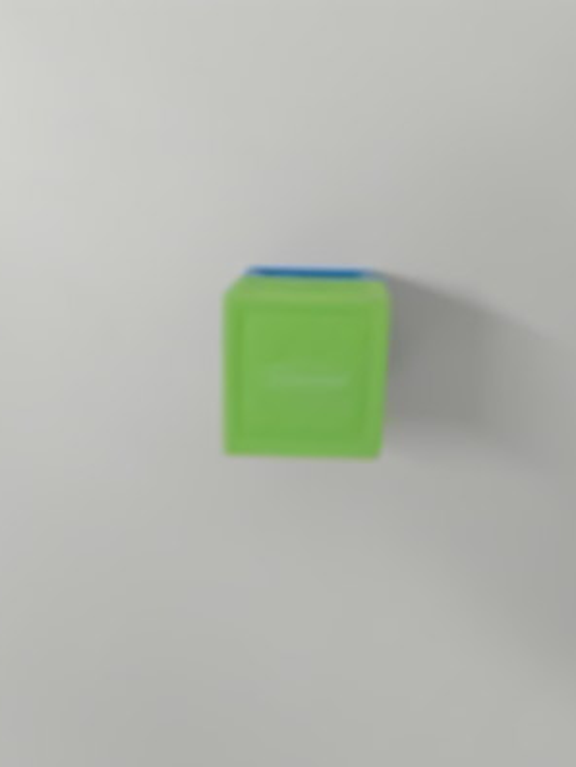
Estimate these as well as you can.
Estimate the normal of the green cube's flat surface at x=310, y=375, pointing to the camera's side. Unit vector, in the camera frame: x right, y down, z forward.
(0.01, 0.17, -0.98)
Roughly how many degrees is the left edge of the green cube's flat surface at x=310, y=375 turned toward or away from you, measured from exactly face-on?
Toward by 2°
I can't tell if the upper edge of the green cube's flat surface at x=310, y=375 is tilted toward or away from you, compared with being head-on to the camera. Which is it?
Toward
